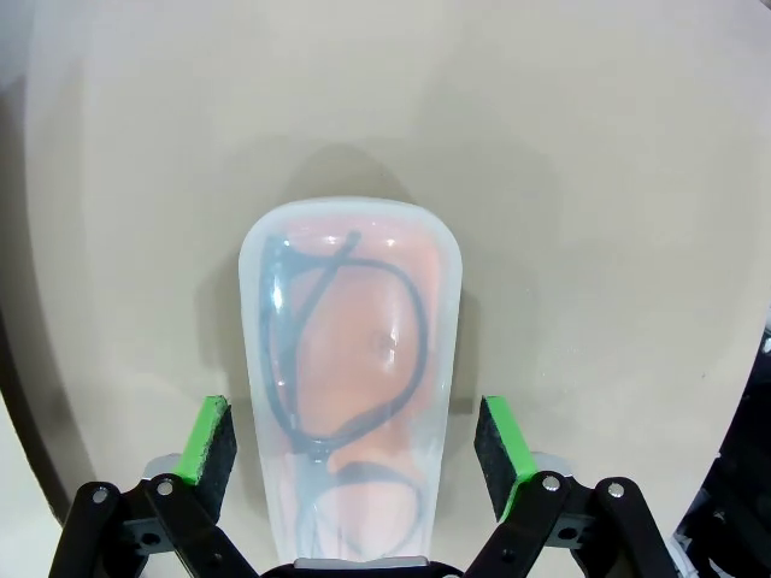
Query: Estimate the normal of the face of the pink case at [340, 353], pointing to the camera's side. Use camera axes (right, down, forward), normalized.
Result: x=0.07, y=0.24, z=-0.97
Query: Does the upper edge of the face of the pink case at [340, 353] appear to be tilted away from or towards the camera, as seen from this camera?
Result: towards the camera
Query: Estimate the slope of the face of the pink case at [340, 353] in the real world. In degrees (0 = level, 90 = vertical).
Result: 4 degrees
